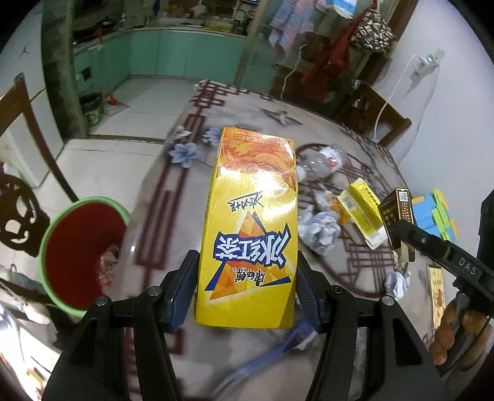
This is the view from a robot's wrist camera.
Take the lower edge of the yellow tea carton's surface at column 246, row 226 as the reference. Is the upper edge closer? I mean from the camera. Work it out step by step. Normal (right, down, forward): [0.16, -0.38, -0.91]
Result: no
